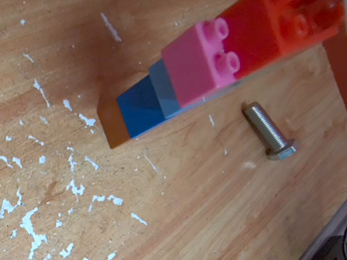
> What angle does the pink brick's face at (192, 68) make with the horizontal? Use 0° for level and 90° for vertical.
80 deg
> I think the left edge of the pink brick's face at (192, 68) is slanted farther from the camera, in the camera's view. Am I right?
Yep
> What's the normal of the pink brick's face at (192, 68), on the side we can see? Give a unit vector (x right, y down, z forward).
(-0.60, 0.26, -0.76)
